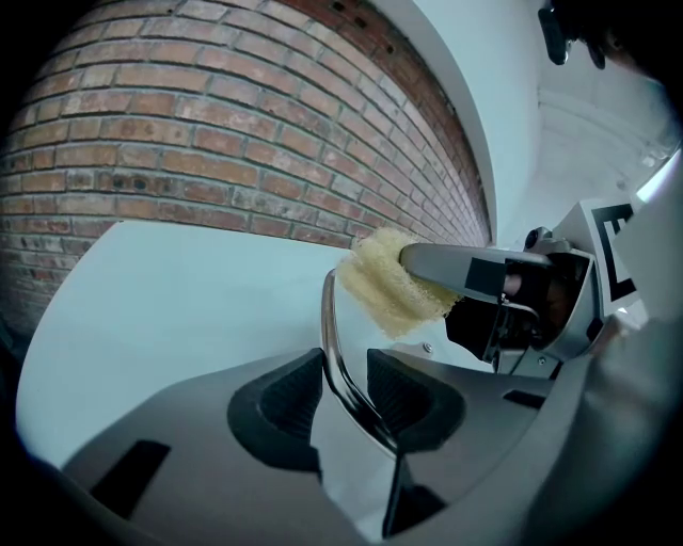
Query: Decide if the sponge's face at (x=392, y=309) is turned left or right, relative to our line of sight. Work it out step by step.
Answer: Normal (right, down, forward): (-0.42, 0.25, -0.87)
Result: Left.
